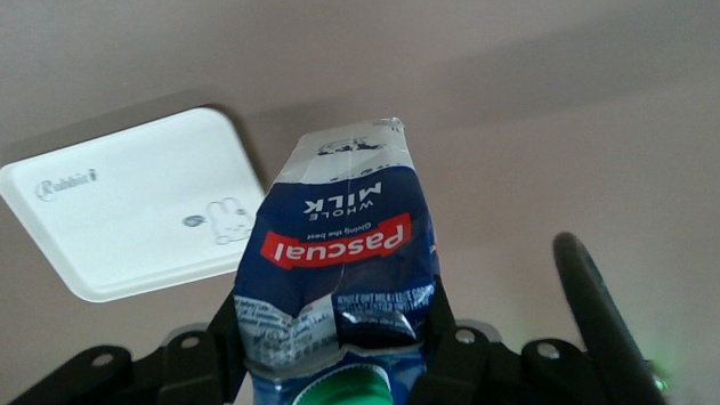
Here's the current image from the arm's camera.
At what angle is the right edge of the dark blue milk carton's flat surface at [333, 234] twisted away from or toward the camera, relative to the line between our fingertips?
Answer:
8 degrees toward the camera
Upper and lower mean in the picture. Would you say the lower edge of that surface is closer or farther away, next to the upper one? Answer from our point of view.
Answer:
closer
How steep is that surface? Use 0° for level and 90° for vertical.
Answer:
84 degrees
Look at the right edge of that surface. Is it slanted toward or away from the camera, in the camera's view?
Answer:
toward the camera
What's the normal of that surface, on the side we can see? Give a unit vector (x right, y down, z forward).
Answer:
(-0.15, -0.89, -0.43)
